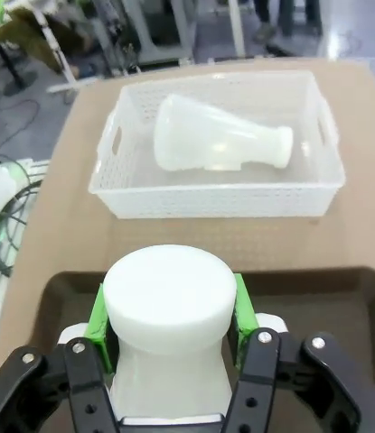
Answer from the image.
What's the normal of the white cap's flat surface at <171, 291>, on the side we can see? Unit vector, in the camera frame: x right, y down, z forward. (0.02, -0.90, -0.43)
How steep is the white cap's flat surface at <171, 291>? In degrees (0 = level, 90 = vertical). 33 degrees
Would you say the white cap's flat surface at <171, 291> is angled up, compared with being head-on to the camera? Yes
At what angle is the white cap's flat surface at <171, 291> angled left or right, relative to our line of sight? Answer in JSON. {"direction": "none", "degrees": 0}
